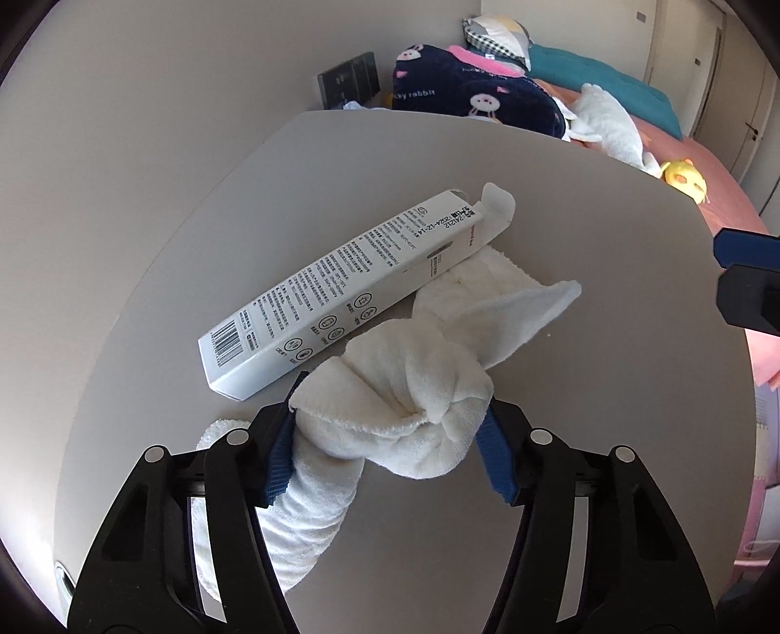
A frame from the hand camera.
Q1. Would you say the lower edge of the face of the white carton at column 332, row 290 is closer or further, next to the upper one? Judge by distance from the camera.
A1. closer

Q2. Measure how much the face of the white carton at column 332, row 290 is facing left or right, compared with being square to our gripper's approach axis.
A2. left by 10°

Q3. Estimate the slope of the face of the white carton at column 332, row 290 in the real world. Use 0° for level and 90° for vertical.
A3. 6°

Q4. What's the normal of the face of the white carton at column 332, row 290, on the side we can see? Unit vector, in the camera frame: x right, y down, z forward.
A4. [-0.12, -0.41, -0.91]

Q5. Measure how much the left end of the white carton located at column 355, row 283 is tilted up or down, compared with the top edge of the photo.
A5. down by 32°

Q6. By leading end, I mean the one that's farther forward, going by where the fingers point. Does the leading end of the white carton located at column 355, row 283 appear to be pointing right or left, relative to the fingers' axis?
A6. right

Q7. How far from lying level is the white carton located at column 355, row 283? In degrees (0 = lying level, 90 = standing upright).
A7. 6°

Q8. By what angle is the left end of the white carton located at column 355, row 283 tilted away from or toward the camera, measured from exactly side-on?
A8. toward by 7°

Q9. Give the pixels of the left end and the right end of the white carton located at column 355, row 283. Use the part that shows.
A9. column 206, row 381 and column 510, row 194

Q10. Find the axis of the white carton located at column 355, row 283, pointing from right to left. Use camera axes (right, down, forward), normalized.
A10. [-0.84, 0.53, -0.12]

